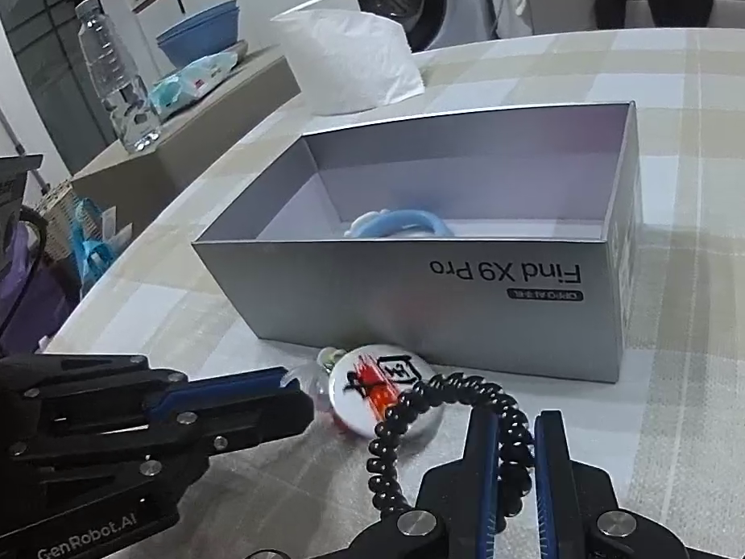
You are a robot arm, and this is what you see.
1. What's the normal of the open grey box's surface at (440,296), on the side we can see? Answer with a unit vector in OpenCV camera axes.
x=-0.45, y=0.68, z=-0.58
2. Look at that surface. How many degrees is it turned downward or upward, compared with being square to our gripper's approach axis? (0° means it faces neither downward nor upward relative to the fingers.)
down by 32 deg
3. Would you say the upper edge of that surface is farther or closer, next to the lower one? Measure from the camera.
closer
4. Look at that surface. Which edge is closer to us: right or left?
right
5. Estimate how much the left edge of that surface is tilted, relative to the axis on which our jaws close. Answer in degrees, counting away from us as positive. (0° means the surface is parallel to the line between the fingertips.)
16
